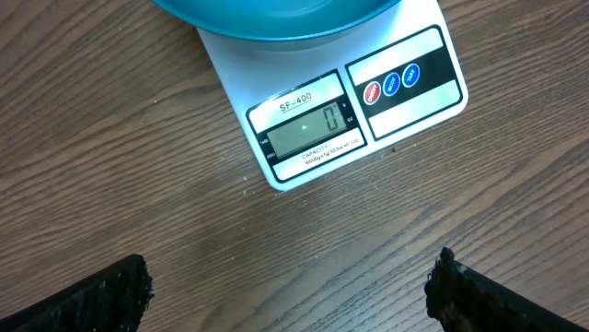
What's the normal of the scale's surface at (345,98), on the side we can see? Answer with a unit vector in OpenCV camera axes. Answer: x=0.04, y=0.15, z=-0.99
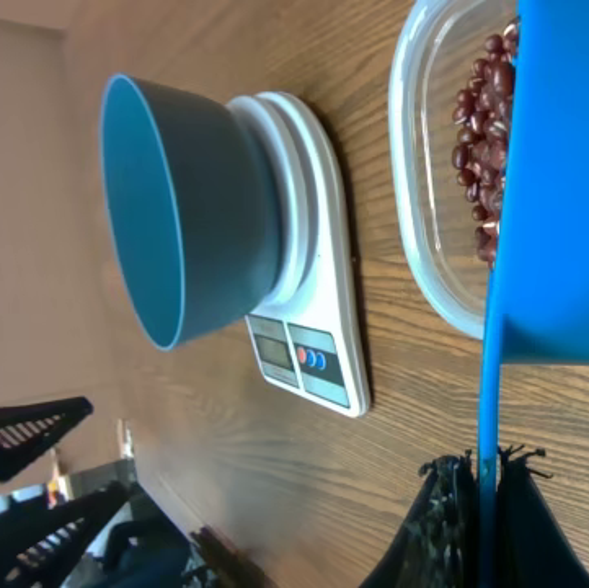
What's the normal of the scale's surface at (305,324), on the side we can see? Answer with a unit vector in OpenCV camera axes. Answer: x=-0.88, y=0.24, z=-0.41
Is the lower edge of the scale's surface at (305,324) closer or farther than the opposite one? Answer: Farther
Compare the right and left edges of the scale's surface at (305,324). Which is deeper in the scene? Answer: Left
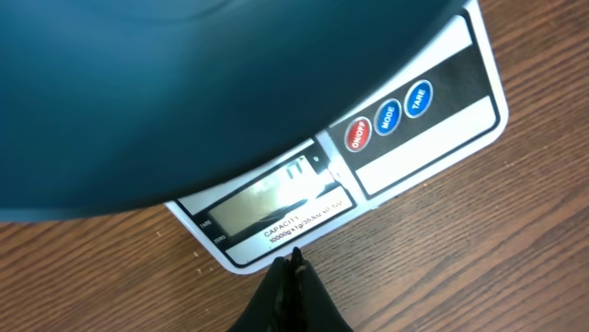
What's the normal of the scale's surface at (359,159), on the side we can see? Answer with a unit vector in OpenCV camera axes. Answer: x=0.08, y=0.39, z=-0.92
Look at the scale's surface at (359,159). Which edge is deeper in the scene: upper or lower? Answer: Lower
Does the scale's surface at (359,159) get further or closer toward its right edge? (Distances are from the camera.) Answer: Further
